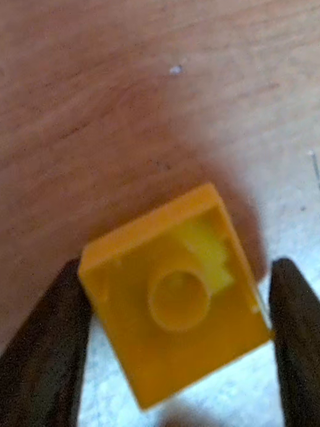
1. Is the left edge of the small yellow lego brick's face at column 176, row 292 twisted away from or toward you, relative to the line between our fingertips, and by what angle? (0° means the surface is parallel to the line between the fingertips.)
Toward by 5 degrees
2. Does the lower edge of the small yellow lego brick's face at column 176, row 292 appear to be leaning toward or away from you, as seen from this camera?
Away
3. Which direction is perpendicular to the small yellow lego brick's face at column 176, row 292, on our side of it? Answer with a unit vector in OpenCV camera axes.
x=0.06, y=0.37, z=-0.93
